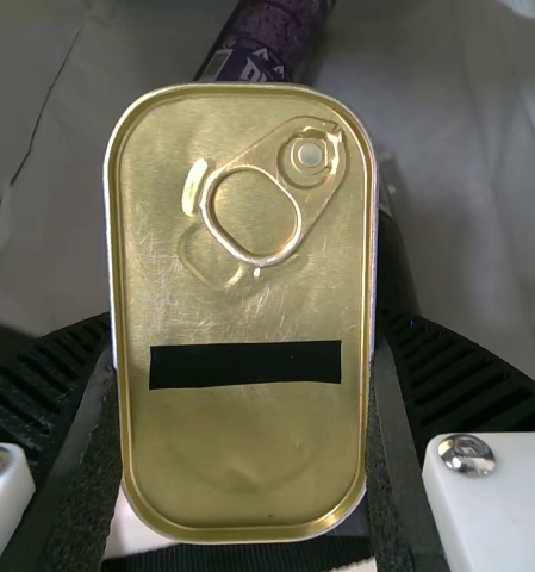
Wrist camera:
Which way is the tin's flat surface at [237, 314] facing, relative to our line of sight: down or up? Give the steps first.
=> Normal (right, down, forward): x=0.03, y=0.11, z=-0.99
Result: Down.
